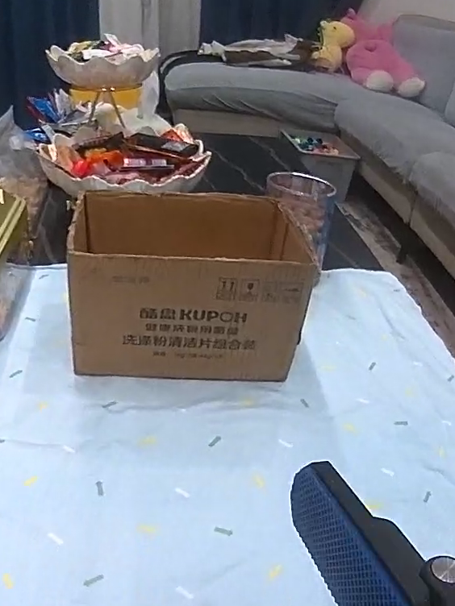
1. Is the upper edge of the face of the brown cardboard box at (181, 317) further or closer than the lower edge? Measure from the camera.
Closer.
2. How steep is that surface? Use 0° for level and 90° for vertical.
89°.
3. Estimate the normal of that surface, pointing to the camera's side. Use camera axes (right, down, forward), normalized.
[0.11, 0.59, -0.80]
